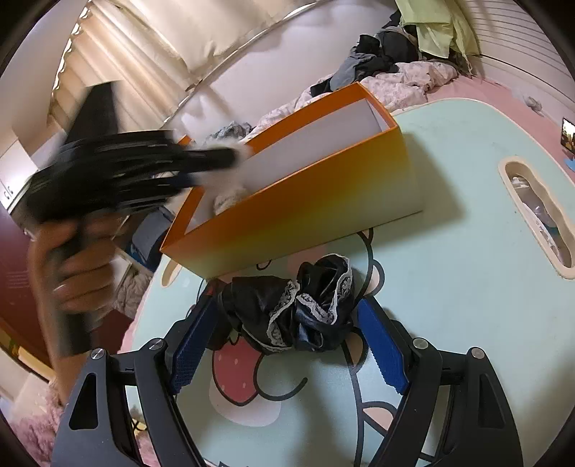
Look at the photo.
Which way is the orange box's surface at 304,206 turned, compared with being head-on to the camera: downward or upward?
Down

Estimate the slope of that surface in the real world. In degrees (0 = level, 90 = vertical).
90°

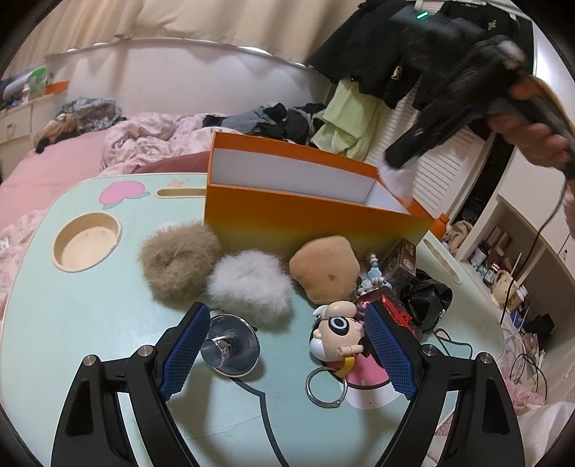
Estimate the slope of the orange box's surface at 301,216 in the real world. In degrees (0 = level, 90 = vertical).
85°

